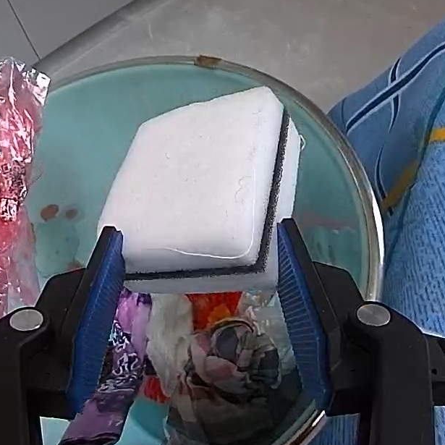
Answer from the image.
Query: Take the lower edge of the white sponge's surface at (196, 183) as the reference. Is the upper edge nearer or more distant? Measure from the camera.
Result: More distant.
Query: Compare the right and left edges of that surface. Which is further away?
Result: The left edge.
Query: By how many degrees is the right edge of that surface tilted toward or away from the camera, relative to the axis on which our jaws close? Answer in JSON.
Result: {"direction": "toward", "degrees": 24}
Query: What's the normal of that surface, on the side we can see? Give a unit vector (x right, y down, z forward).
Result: x=-0.35, y=-0.48, z=-0.80
